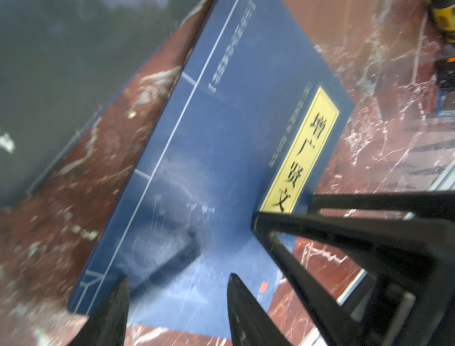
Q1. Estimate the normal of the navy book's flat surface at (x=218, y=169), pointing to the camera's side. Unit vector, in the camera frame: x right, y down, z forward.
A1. [0.59, 0.15, -0.79]

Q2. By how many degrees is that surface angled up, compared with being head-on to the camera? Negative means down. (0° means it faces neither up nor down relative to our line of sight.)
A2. -10

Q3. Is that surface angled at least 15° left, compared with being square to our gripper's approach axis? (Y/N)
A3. N

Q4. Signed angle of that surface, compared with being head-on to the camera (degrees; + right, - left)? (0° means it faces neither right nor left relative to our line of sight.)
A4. 34

